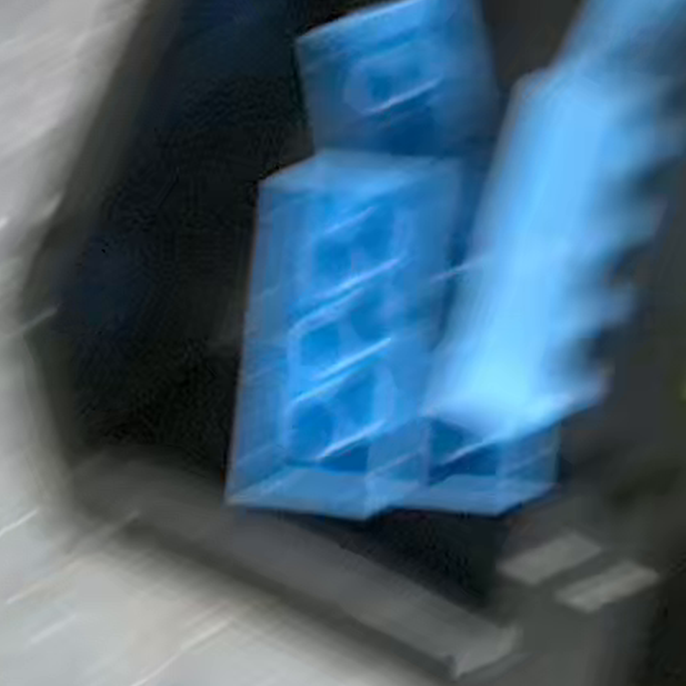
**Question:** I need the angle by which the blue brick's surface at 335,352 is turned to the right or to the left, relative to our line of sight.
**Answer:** Left by 19°.

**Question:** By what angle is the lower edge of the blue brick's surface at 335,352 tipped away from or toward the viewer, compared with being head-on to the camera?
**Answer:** Toward by 6°.

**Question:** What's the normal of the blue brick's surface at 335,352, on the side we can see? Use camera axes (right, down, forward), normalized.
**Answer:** [-0.32, -0.10, -0.94]

